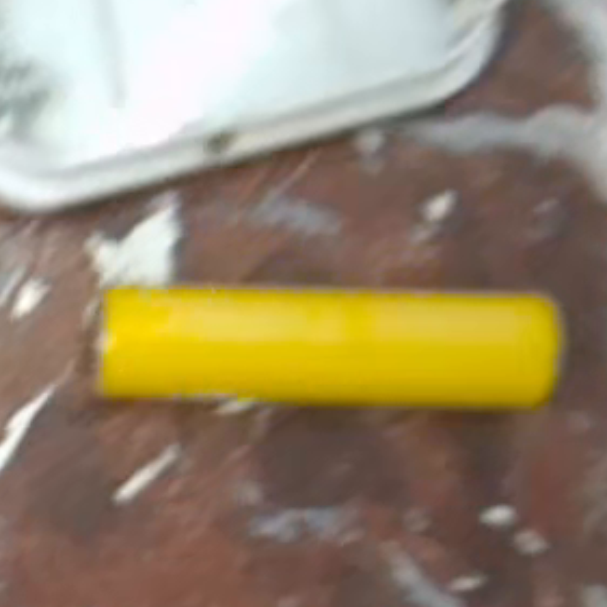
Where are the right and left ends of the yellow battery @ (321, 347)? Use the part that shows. (562, 355) and (101, 340)
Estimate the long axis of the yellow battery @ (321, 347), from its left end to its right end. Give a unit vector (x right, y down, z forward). [0.96, 0.04, 0.28]
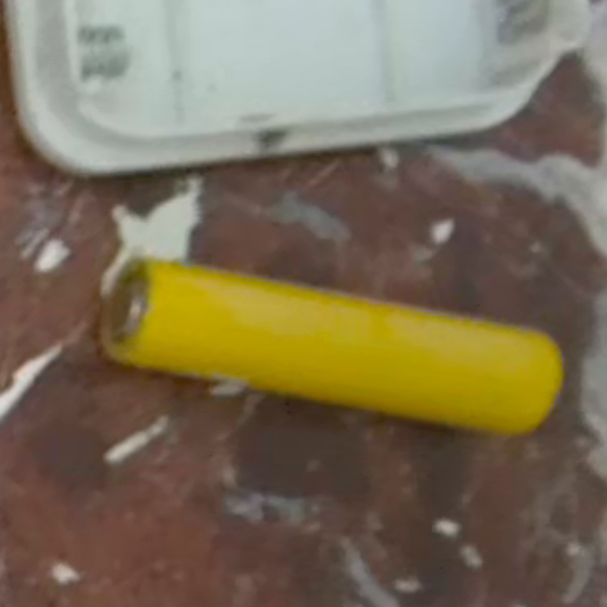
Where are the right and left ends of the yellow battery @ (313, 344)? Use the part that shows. (557, 394) and (102, 301)
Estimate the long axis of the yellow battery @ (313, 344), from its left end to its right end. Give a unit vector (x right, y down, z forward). [0.83, 0.21, 0.51]
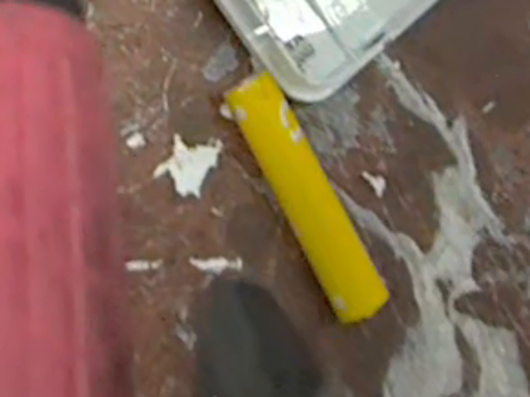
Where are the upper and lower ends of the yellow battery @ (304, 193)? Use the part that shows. (244, 80) and (370, 315)
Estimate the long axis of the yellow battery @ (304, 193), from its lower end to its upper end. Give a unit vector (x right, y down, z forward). [-0.48, -0.86, -0.14]
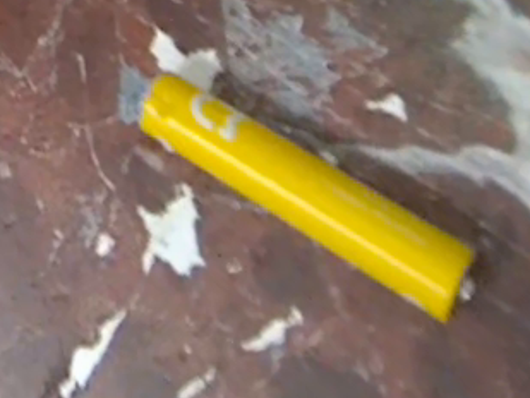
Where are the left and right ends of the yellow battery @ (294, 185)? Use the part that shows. (144, 96) and (468, 290)
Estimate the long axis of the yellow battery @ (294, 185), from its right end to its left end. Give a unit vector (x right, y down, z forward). [-0.87, -0.45, 0.18]
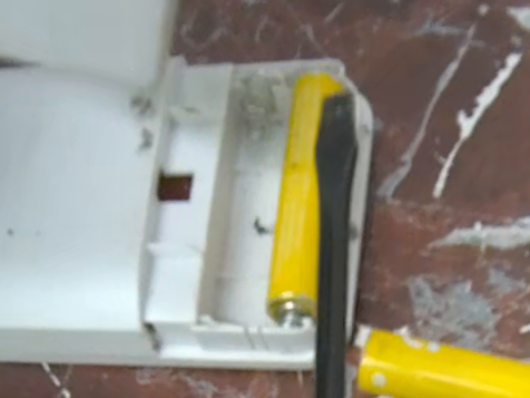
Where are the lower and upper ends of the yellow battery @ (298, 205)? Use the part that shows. (290, 324) and (307, 71)
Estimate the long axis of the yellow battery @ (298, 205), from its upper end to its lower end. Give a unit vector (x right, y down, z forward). [-0.08, 0.78, -0.63]
